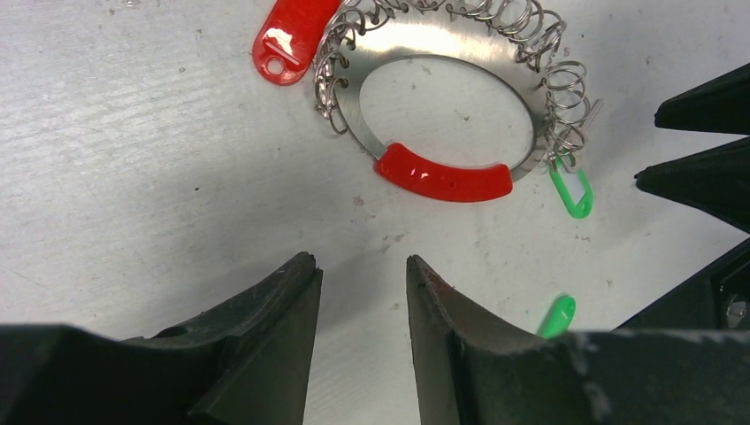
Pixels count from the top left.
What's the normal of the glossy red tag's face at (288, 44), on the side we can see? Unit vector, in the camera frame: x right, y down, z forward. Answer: x=0.38, y=0.15, z=-0.91
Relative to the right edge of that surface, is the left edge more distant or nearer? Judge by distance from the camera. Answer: Nearer.
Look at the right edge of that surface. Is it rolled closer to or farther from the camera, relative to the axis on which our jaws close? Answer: Farther from the camera.
